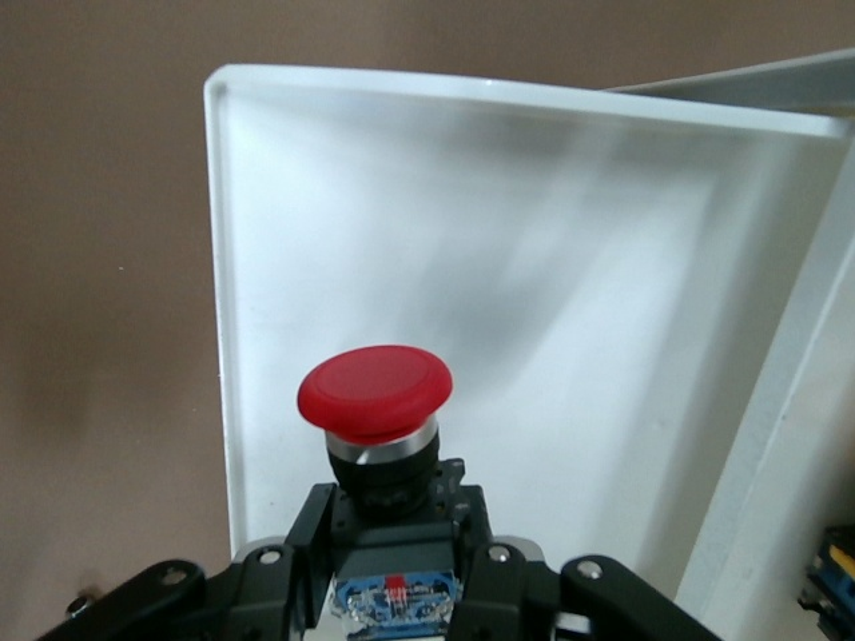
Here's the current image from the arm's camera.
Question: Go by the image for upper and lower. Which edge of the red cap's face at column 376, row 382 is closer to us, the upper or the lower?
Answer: Lower

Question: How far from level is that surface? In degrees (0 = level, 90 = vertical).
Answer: 88°

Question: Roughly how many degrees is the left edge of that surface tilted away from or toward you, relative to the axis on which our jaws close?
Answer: Away by 2°

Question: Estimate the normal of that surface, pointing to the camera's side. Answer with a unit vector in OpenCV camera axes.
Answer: [-0.04, -0.91, -0.42]

